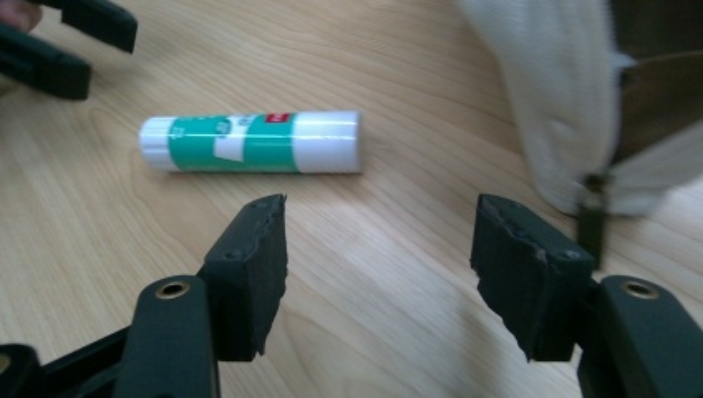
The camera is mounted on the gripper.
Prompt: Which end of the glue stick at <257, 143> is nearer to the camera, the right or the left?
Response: The right end.

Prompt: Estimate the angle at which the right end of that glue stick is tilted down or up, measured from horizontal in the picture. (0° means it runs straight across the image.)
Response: 0 deg.

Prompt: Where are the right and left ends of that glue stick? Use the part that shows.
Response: <360, 143> and <140, 144>

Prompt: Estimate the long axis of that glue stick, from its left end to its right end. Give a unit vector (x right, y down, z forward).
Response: (0.99, 0.02, -0.16)

